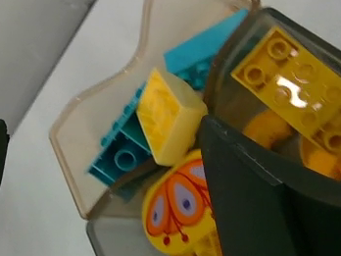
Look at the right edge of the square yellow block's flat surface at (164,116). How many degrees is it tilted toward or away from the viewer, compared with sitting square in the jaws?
Toward by 66°.

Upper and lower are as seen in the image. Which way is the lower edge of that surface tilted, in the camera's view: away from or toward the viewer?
Toward.

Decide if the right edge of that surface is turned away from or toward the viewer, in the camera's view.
Toward.

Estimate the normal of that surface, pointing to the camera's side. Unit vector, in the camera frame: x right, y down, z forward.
(-0.87, -0.28, -0.40)

